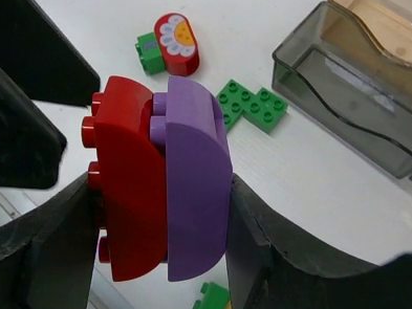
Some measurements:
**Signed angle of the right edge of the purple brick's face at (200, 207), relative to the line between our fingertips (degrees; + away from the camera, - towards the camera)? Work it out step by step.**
Normal (right, down, forward): x=0.16, y=0.53, z=-0.83
Line between the fingertips: x=1.00, y=0.00, z=0.06
Result: 6

